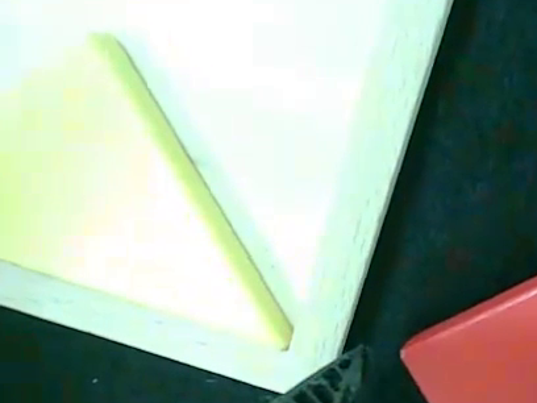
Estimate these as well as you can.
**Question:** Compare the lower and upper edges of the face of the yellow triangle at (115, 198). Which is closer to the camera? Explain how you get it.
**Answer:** Normal (right, down, forward): (-0.27, 0.16, -0.95)
Result: Upper

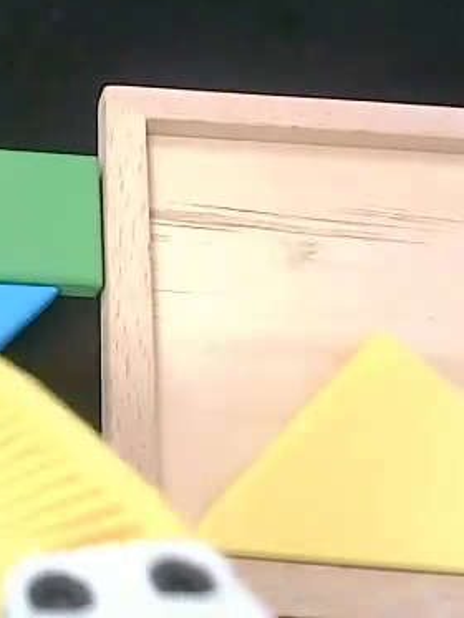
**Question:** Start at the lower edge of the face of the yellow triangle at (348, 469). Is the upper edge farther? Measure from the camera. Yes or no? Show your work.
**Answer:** Normal (right, down, forward): (0.36, -0.31, -0.88)
Result: Yes

